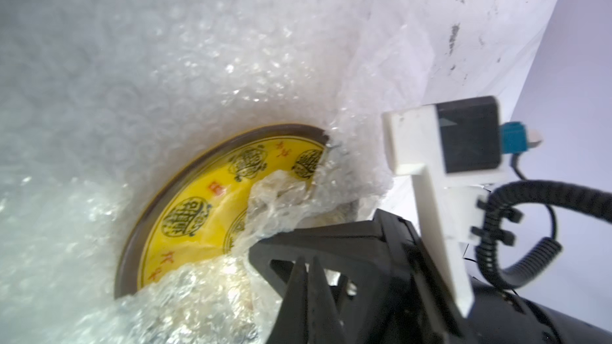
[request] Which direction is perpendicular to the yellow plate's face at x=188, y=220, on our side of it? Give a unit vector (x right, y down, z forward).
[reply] (0.56, 0.45, -0.69)
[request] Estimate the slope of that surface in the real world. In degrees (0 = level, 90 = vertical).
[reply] 1 degree
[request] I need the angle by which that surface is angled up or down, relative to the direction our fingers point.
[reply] 0 degrees
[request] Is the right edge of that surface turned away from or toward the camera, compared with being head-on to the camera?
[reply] away
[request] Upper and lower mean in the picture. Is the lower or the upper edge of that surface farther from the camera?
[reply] lower
